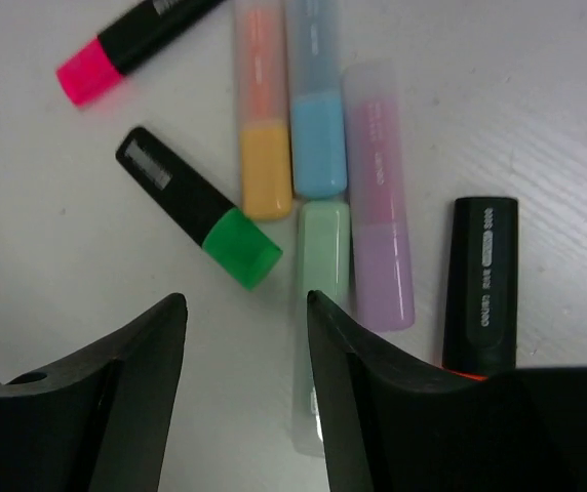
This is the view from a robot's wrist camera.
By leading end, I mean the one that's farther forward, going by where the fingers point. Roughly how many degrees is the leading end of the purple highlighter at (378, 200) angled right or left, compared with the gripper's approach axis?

Left by 3 deg

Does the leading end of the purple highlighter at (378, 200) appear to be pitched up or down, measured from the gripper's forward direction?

Up

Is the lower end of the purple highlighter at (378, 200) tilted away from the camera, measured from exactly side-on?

No

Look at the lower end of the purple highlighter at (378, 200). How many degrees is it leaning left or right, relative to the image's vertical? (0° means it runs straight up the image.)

Right by 5 deg

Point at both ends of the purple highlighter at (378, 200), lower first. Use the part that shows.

(388, 331) and (366, 62)

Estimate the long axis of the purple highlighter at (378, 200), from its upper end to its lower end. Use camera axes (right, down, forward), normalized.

x=0.06, y=0.99, z=-0.09

